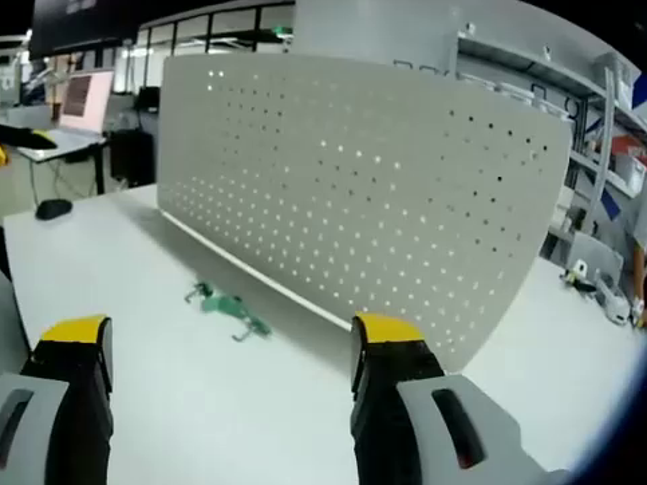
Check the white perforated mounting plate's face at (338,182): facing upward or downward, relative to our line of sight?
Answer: Down.
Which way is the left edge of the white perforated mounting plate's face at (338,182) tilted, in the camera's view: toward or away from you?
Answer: Away.
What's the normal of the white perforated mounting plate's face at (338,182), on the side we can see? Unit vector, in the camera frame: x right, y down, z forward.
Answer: x=-0.44, y=0.33, z=-0.84
